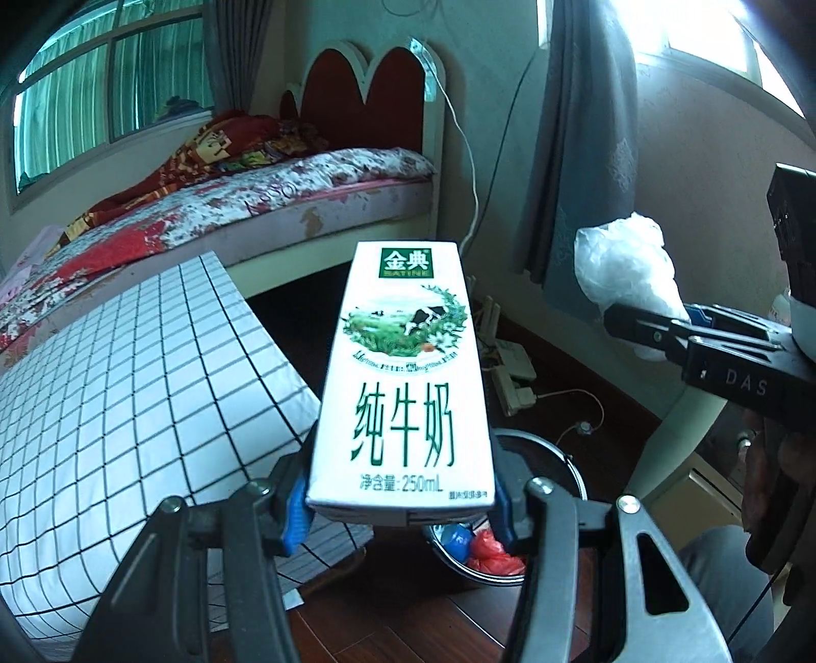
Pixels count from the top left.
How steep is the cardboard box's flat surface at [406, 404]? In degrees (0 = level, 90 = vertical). 9 degrees
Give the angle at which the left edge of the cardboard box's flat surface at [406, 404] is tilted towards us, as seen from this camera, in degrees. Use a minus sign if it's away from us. 1
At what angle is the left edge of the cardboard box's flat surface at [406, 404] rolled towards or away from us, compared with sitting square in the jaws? 1 degree away from us
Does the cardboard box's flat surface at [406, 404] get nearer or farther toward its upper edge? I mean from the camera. farther
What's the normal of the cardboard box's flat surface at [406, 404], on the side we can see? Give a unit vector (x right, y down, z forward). [0.01, -0.69, -0.73]
